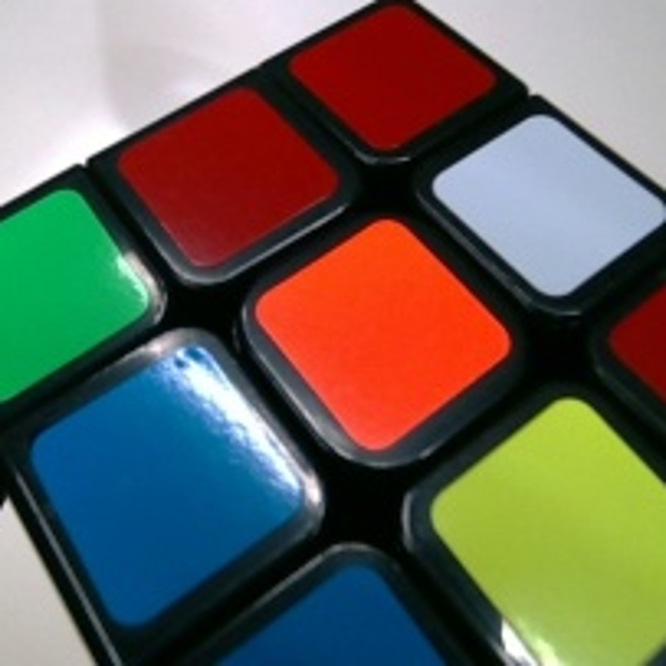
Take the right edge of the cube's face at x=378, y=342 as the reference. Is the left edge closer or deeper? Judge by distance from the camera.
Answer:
closer
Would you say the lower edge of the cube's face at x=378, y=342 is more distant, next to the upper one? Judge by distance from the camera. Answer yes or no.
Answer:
no
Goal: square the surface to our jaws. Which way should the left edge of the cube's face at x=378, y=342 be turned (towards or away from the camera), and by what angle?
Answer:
turn it 1° towards the camera
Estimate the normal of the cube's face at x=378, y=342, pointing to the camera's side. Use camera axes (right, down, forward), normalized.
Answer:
[0.08, -0.41, -0.91]
